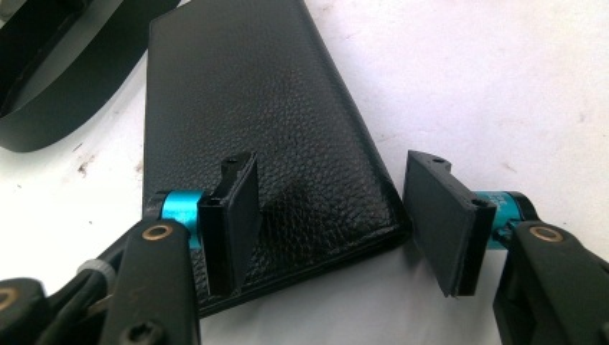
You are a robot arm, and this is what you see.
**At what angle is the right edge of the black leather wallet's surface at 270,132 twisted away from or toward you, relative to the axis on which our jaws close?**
19 degrees toward me.

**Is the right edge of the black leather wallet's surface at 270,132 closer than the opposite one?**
Yes.

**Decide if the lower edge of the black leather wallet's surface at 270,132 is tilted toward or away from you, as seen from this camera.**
Toward me.

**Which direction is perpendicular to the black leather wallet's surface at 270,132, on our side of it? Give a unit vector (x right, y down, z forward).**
[-0.33, -0.43, -0.84]

